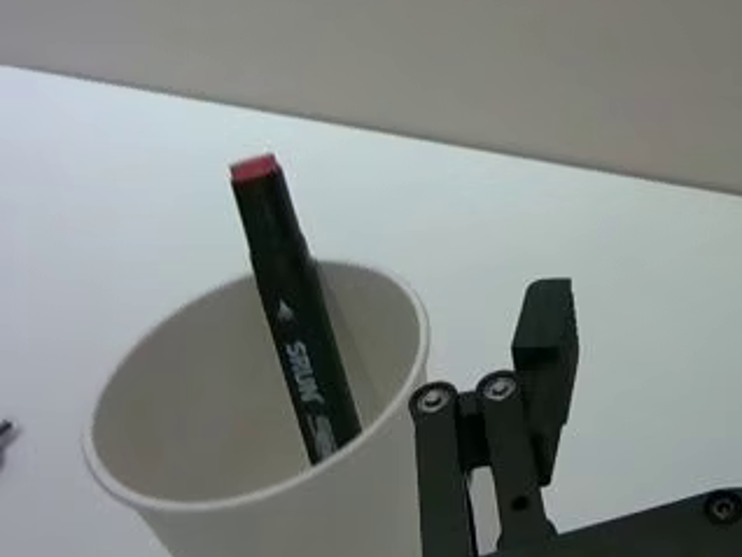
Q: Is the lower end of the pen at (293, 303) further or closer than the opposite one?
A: Further.
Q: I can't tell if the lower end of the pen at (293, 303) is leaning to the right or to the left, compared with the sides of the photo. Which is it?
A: Right.
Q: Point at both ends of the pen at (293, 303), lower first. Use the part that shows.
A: (337, 453) and (252, 158)
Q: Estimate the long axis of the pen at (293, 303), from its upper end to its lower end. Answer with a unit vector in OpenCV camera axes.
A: (0.28, 0.92, 0.26)
